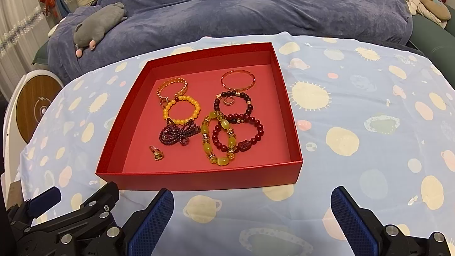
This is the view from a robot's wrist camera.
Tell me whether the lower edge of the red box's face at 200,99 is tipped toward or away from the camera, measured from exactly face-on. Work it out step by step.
Normal (right, down, forward): [-0.17, -0.62, -0.76]
Result: toward
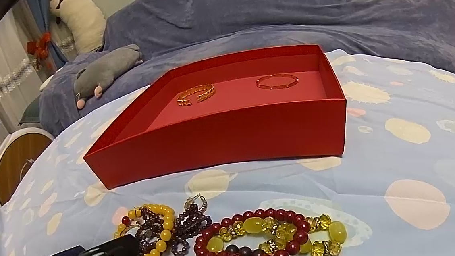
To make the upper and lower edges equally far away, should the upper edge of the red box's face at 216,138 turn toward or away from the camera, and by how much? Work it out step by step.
Normal (right, down, forward): [-0.18, 0.52, -0.84]
Result: turn it away from the camera by 34°
